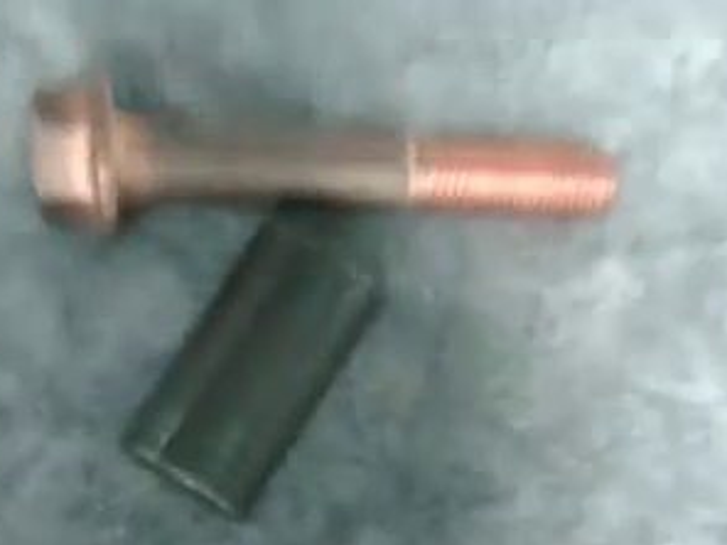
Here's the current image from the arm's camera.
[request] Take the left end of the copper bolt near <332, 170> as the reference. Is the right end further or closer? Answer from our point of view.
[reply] Further.
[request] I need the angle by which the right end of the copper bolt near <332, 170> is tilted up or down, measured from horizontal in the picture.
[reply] 3° down.
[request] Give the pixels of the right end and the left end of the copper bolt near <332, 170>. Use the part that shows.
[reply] <616, 183> and <31, 154>
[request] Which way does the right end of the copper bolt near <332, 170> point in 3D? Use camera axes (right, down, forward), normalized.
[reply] [0.98, 0.01, 0.21]
